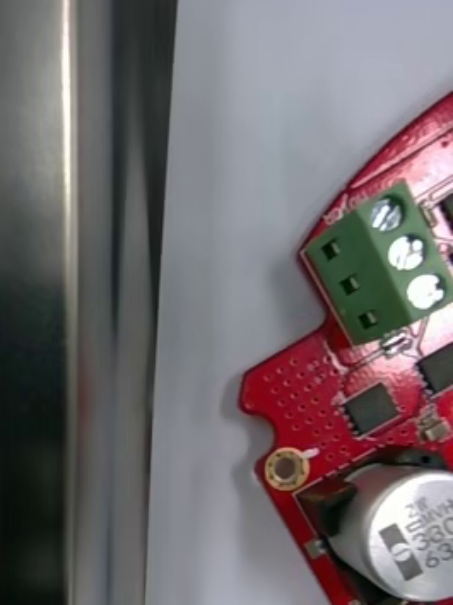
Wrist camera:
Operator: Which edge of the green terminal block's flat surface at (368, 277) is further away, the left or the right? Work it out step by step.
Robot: Normal (right, down, forward): (-0.80, 0.41, -0.44)
Result: The left edge.
